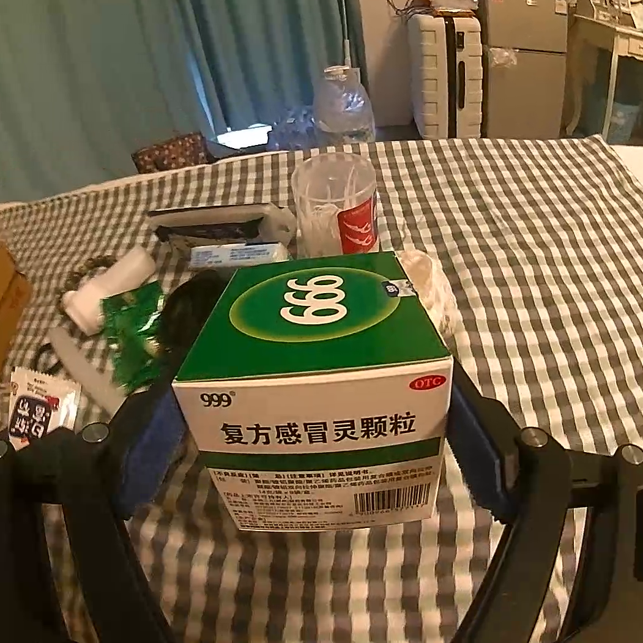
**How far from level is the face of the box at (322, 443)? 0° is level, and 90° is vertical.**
62 degrees

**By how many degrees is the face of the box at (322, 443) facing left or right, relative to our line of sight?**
1 degree left

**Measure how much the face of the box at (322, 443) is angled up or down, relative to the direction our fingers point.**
1 degree down

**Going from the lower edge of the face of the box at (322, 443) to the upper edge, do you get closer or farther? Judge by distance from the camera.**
closer

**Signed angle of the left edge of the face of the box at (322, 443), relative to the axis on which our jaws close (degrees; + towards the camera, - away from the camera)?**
-1

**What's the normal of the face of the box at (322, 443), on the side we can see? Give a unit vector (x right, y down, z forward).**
(-0.01, 0.44, -0.90)

